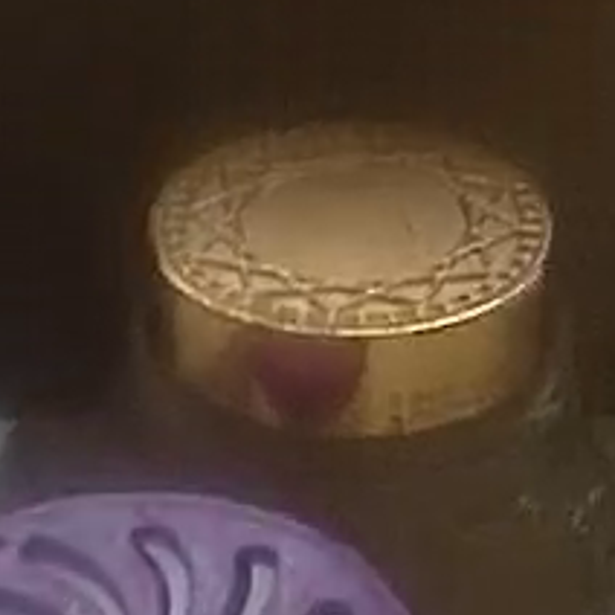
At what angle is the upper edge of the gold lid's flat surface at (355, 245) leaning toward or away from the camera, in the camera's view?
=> 57 deg away from the camera
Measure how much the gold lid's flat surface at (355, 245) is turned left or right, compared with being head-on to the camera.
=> 0 deg
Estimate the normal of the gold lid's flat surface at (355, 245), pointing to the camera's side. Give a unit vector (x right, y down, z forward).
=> [-0.01, -0.82, -0.57]
